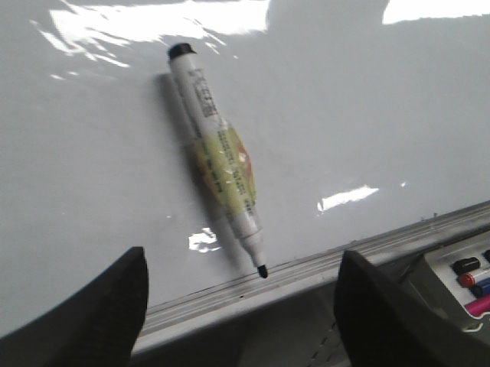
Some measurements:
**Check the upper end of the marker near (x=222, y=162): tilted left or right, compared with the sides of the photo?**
left

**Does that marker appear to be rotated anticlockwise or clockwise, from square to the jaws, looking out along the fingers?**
anticlockwise

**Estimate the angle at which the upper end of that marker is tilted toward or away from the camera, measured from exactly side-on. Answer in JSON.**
{"direction": "toward", "degrees": 3}

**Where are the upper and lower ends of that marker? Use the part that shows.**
(x=177, y=44) and (x=267, y=277)

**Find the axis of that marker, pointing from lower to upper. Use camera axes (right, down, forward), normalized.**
(-0.35, -0.93, -0.12)

